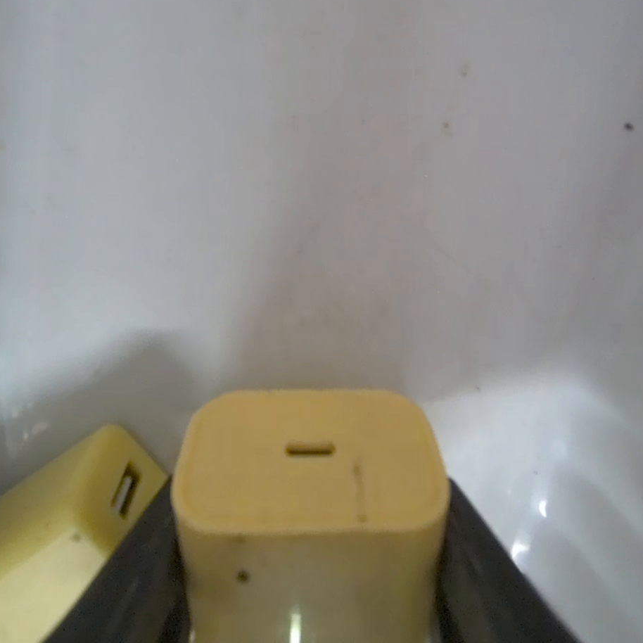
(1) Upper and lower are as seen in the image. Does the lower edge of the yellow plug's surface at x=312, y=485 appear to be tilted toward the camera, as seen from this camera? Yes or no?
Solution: Yes.
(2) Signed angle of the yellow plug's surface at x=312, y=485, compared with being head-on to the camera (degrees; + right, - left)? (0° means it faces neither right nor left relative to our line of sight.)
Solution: 2
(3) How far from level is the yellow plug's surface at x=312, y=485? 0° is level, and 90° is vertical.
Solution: 79 degrees.
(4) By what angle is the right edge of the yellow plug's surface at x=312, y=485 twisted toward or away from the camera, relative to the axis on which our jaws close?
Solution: Away from the camera by 1 degree.
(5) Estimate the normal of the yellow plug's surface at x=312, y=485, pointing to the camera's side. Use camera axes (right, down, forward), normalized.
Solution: x=0.03, y=-0.80, z=-0.60
